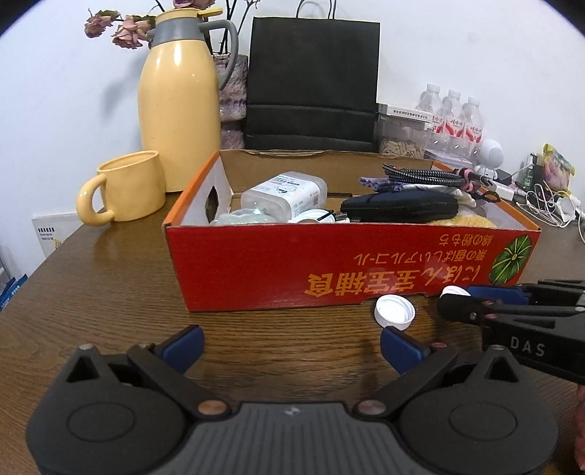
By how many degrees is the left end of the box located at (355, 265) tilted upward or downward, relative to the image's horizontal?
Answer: down by 3°
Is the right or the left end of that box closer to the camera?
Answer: left
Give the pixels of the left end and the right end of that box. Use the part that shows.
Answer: (164, 276) and (541, 253)
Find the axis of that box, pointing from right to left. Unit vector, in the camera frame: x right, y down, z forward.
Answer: [-0.99, 0.05, -0.10]
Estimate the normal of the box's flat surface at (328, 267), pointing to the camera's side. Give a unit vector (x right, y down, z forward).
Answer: [0.11, 0.53, -0.84]
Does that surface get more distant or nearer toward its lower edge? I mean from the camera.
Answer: more distant
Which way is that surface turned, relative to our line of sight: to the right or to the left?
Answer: right
